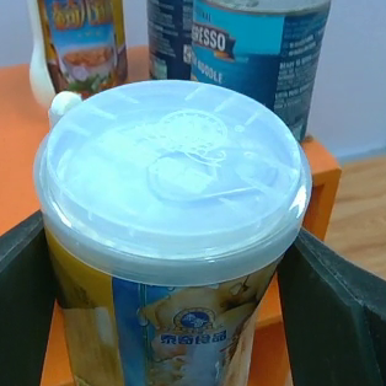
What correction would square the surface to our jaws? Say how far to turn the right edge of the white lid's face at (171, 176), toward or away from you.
turn it 1° toward me
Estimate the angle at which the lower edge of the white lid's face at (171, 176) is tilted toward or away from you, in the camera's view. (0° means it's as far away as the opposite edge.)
45° toward me
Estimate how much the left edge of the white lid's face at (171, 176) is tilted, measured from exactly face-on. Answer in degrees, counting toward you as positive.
2
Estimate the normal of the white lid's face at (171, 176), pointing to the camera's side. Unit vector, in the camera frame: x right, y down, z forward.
(0.06, -0.68, -0.73)
